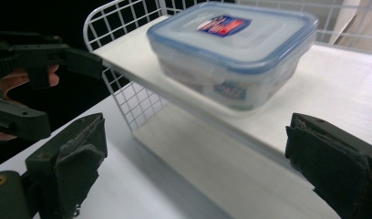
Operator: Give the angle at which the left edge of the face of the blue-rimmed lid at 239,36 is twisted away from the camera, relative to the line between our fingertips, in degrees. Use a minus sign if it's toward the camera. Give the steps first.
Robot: Normal (right, down, forward): (-0.11, -0.70, -0.71)
Line between the fingertips: (1.00, 0.01, 0.04)
Result: 9
